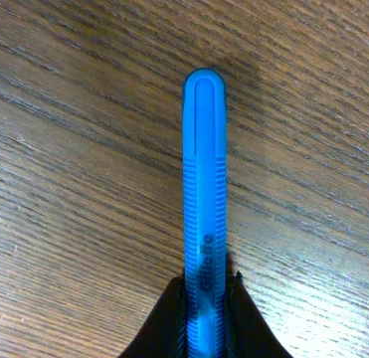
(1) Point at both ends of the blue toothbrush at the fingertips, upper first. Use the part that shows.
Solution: 202,69 and 207,357
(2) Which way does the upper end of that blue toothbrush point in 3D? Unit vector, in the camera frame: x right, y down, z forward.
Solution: [-0.03, -0.99, -0.16]
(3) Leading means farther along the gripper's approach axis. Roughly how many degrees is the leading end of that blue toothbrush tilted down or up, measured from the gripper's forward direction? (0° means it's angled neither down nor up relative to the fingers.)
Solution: 73° up.
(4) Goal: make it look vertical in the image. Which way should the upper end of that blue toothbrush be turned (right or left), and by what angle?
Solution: Turn it 1° right.
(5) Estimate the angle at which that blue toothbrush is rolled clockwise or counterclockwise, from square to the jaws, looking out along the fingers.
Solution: 2° counterclockwise.
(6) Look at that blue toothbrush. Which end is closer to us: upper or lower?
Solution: The upper end.
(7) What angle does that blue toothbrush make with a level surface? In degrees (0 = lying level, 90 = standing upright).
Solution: 6°.
